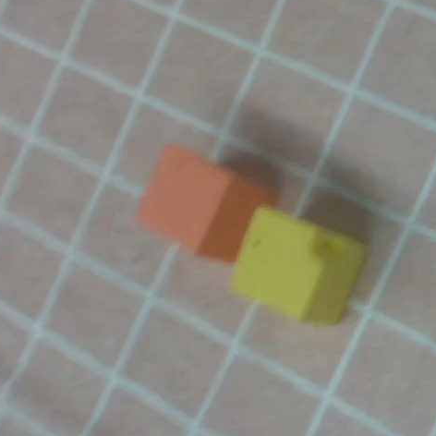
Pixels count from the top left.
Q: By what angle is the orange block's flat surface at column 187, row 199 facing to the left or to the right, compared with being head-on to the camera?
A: Left by 37 deg
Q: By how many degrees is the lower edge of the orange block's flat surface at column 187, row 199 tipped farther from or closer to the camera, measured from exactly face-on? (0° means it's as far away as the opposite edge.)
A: Closer by 12 deg
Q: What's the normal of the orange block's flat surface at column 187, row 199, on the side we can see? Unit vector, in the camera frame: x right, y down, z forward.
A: x=-0.56, y=-0.15, z=-0.81
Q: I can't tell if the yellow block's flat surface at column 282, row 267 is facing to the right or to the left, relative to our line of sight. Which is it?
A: Left
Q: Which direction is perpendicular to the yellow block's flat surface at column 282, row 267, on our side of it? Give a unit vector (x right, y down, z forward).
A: x=-0.49, y=-0.10, z=-0.87
